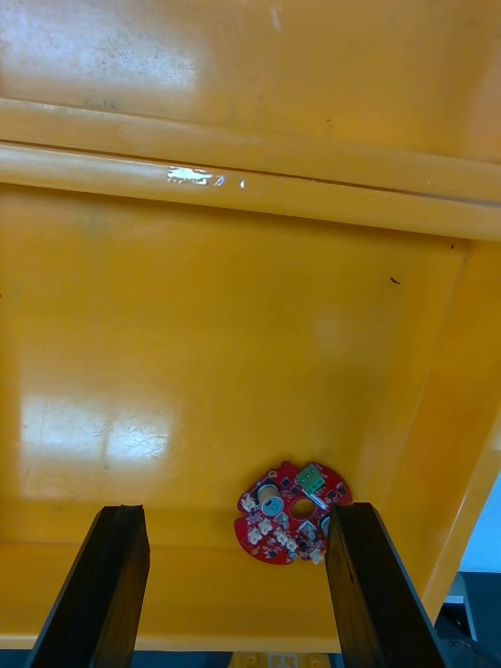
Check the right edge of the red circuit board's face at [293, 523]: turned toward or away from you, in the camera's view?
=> Away from me
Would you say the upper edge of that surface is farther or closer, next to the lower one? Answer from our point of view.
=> Closer
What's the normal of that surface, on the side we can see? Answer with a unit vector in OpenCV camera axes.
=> [0.20, 0.27, -0.94]
